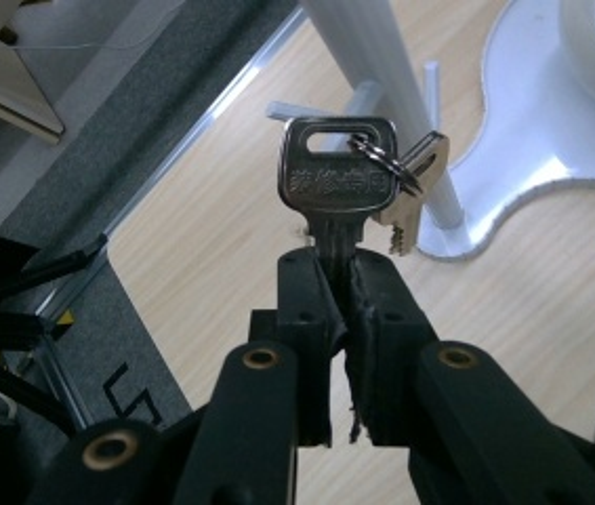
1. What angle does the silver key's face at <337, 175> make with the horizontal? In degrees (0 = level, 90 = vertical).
26°.
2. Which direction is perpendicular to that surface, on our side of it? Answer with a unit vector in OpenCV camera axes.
x=-0.02, y=-0.03, z=-1.00
